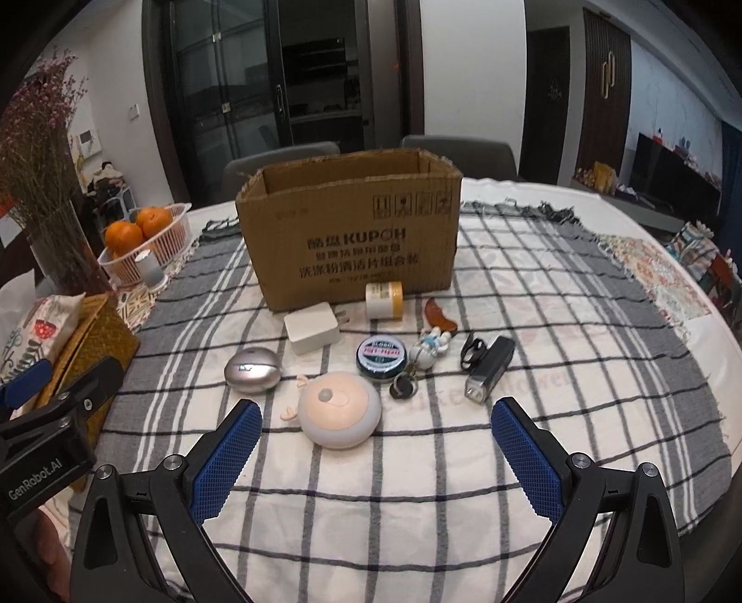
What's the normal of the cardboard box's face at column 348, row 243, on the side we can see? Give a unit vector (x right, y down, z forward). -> [0.11, 0.66, -0.75]
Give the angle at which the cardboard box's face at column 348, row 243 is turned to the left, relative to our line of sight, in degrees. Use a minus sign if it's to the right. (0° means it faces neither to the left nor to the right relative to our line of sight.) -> -3
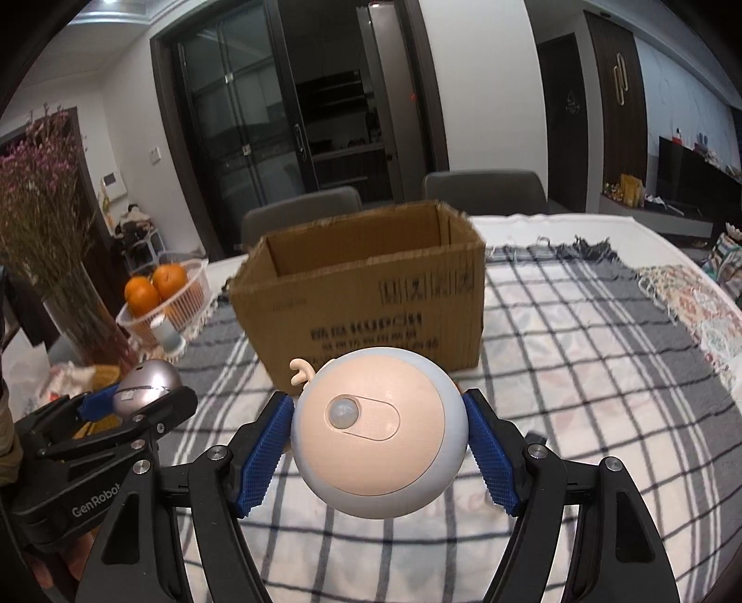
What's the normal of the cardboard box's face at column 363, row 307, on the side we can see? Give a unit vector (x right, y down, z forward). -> [0.02, 0.57, -0.82]
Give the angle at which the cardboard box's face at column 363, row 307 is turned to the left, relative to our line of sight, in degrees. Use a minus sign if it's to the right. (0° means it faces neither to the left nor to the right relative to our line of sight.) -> 0
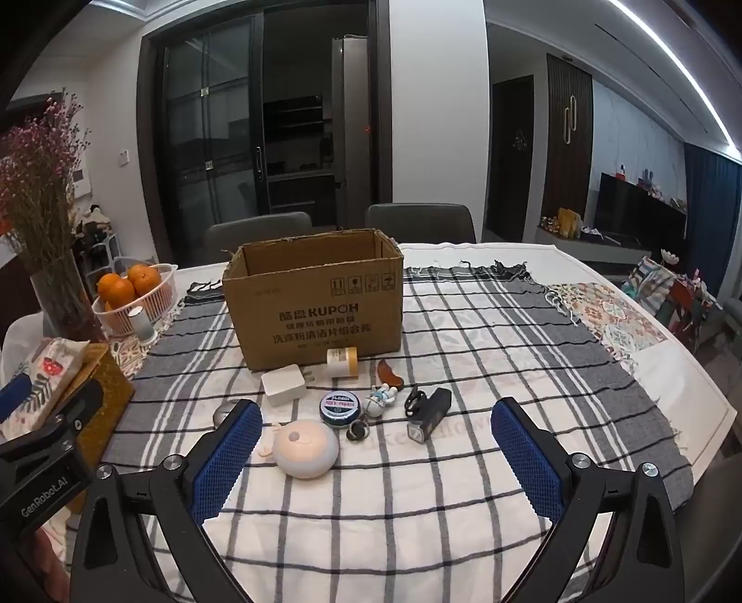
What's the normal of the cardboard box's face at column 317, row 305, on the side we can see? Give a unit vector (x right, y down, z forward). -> [0.19, 0.49, -0.85]
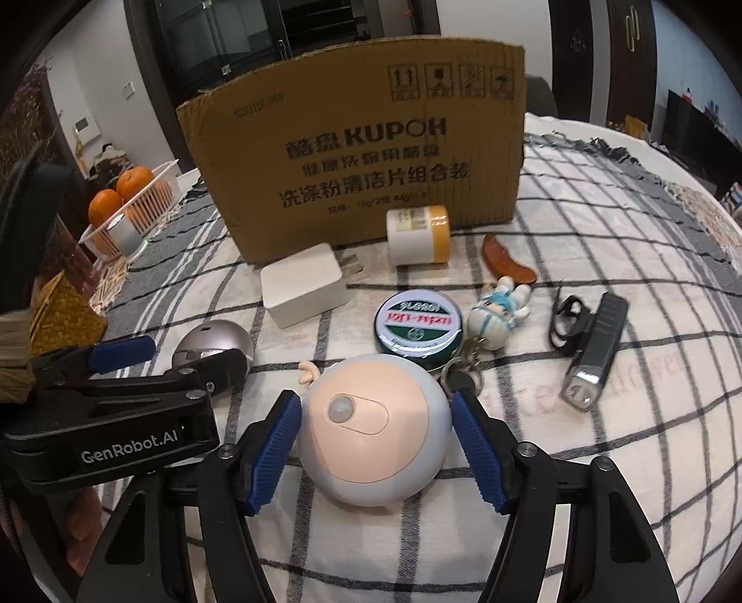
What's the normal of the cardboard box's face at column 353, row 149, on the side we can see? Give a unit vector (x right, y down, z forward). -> [0.06, 0.75, -0.65]
